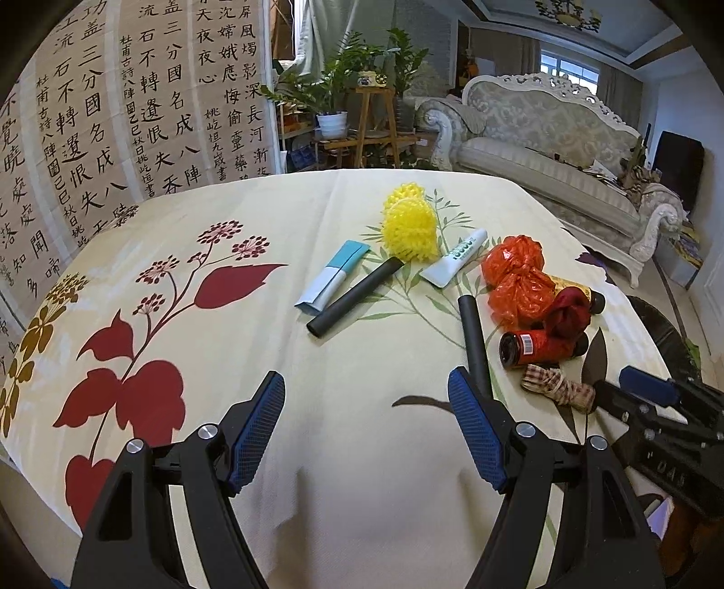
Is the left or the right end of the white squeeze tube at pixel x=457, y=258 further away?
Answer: Right
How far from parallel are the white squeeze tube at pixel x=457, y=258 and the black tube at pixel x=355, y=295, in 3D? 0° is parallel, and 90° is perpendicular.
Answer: 10°
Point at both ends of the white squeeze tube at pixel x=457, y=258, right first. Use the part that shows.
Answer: x=486, y=230 and x=428, y=285
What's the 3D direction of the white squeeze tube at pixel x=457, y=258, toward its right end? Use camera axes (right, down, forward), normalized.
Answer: (0.72, -0.57, 0.40)
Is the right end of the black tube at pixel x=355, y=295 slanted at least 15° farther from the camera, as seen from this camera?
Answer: Yes
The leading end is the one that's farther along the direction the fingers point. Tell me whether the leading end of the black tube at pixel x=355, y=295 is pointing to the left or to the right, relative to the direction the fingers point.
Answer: Right
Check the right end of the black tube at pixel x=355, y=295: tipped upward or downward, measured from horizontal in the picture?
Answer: Up
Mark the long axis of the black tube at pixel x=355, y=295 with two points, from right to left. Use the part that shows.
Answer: x=400, y=258 and x=310, y=332
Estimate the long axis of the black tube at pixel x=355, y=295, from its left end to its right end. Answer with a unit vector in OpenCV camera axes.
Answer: (0.64, -0.53, 0.56)
